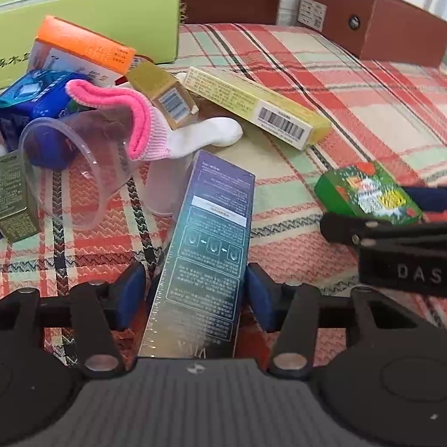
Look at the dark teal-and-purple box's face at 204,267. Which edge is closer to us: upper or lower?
Lower
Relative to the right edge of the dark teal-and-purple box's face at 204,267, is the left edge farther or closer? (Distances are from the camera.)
Closer
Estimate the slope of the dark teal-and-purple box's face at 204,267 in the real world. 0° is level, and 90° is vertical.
14 degrees
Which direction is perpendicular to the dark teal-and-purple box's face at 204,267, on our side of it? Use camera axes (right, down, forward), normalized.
(0.38, -0.56, -0.73)
